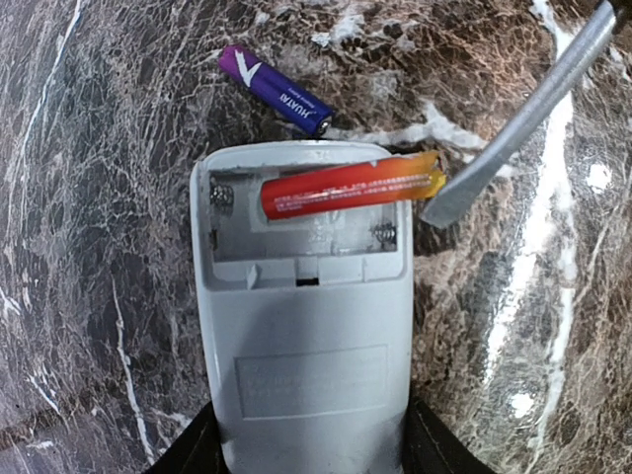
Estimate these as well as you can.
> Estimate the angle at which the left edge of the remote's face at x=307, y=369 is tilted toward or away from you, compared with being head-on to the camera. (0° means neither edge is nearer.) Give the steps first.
Normal (right, down, forward): x=0.10, y=0.03, z=-0.99
Result: 5 degrees toward
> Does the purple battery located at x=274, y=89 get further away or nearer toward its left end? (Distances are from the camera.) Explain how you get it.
Ends: left x=221, y=52; right x=326, y=128
Axis, right to left (right, down, forward): x=-0.73, y=-0.67, z=0.15
Result: further away
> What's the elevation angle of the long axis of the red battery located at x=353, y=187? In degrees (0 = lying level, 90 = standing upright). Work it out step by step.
Ends: right x=446, y=173; left x=260, y=202
Axis, left to right (right, down, forward): x=0.94, y=-0.12, z=-0.31
Up: x=-0.27, y=0.08, z=-0.96
Result: 2 degrees
